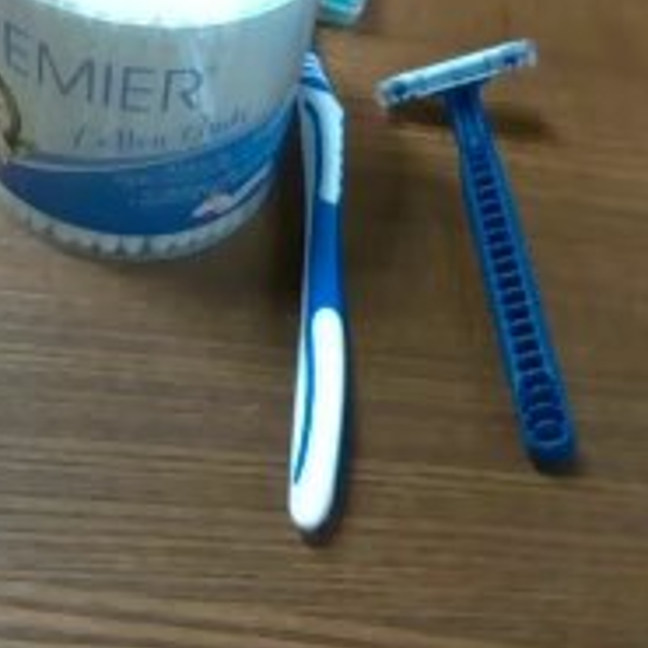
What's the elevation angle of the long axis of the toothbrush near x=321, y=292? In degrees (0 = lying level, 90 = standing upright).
2 deg

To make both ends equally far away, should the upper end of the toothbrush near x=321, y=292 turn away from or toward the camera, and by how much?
turn it 34 deg toward the camera

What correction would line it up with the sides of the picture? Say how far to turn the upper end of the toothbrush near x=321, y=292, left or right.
turn it 1 deg left

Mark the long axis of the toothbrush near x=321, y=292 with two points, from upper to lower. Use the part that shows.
x=323, y=54 and x=319, y=537

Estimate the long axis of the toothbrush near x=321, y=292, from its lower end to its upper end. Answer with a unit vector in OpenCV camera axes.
[0.01, -0.86, 0.52]

